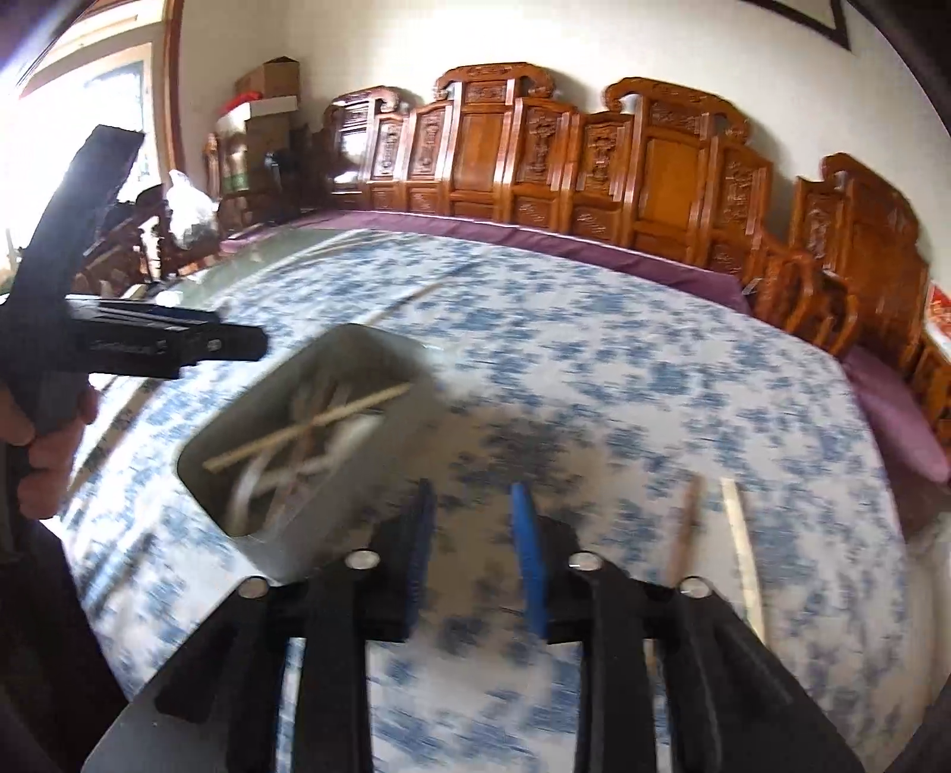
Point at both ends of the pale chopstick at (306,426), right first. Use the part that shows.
(411,385) and (204,468)

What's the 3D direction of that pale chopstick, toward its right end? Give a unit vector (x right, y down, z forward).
[0.68, -0.29, 0.67]

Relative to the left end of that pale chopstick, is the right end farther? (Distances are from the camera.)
yes

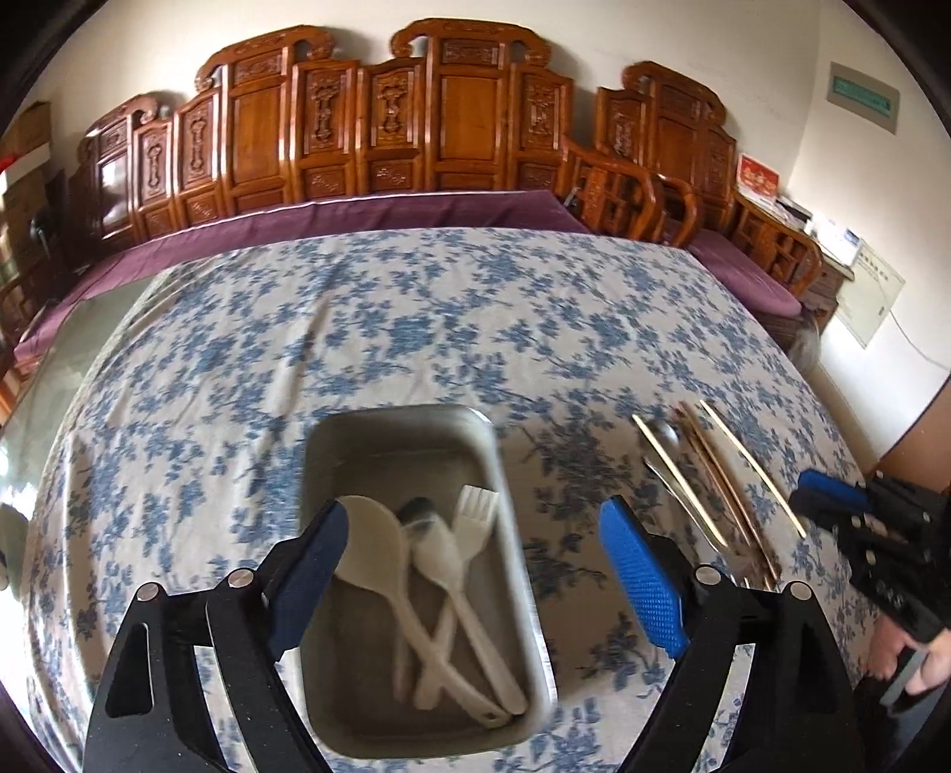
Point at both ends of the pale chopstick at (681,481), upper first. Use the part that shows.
(632,413) and (725,550)

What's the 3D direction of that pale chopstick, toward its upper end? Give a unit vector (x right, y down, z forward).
[-0.42, -0.71, 0.56]

